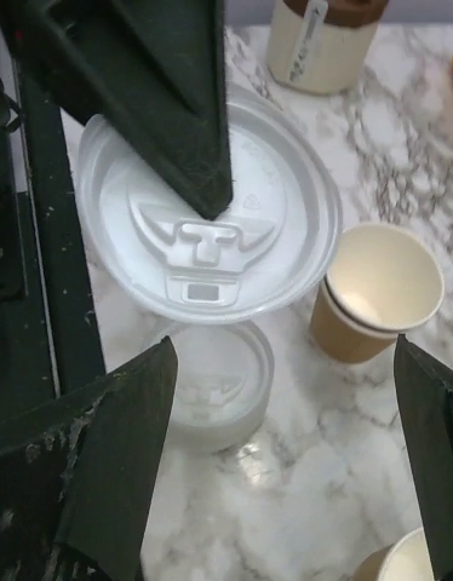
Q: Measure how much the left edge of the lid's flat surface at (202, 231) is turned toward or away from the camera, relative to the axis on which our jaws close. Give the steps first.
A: Normal (right, down, forward): (0.22, -0.22, -0.95)
Line between the fingertips: (0.99, -0.01, -0.16)
Result: toward by 21°
